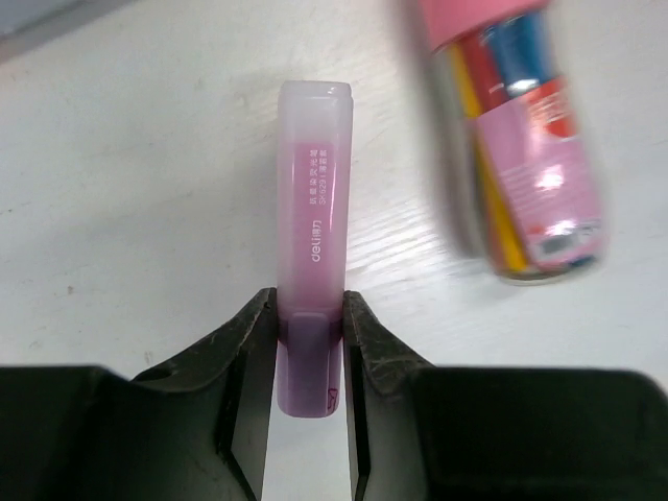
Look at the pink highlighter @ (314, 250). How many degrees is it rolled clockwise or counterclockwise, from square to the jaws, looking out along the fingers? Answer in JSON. {"direction": "clockwise", "degrees": 3}
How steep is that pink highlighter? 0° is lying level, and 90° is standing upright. 1 deg
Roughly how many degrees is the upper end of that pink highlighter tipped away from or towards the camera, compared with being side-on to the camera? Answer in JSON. {"direction": "towards", "degrees": 12}
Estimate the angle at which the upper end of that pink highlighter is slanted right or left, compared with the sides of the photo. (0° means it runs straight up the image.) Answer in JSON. {"direction": "right", "degrees": 2}
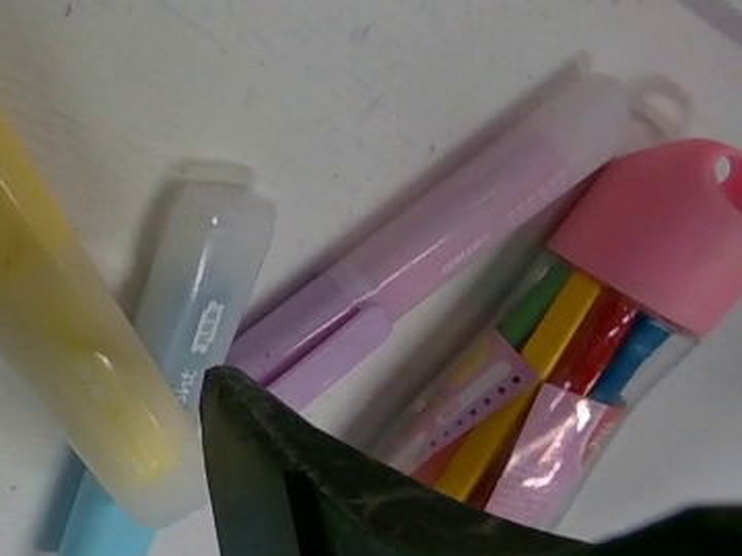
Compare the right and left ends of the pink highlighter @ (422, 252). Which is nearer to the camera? the left end
